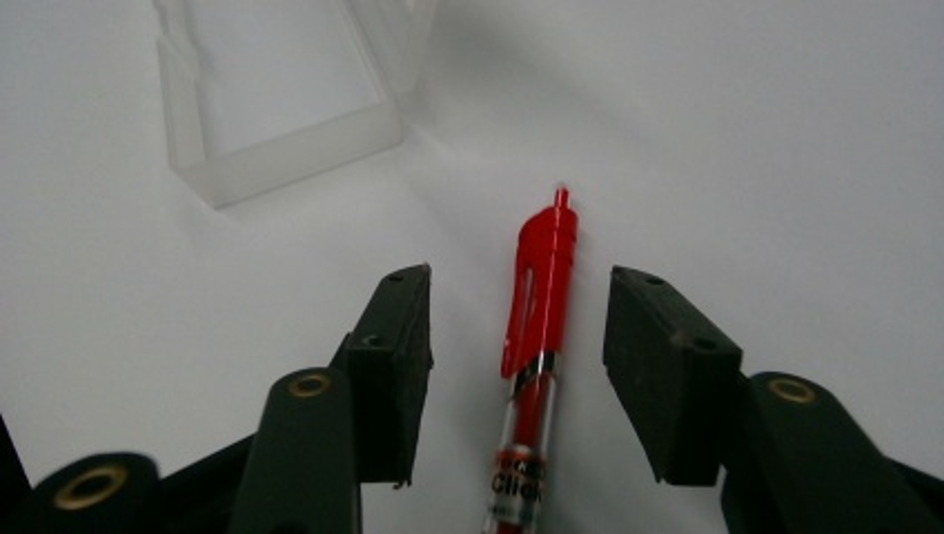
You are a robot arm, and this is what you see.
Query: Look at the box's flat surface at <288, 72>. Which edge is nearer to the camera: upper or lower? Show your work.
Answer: Normal (right, down, forward): [-0.08, -0.49, -0.87]
Result: Lower.
